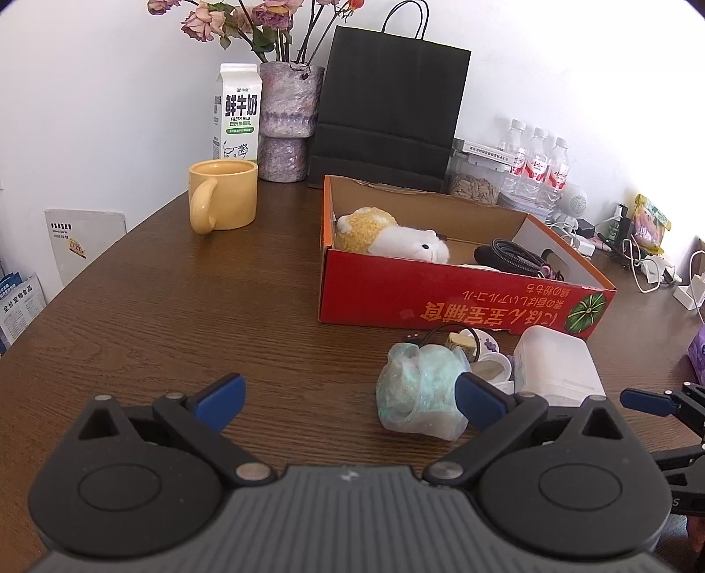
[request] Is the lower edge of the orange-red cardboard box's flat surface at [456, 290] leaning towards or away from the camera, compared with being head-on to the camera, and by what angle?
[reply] 39 degrees away
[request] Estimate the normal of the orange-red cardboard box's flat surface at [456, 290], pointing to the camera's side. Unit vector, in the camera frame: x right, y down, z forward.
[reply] (0.06, 0.59, -0.80)
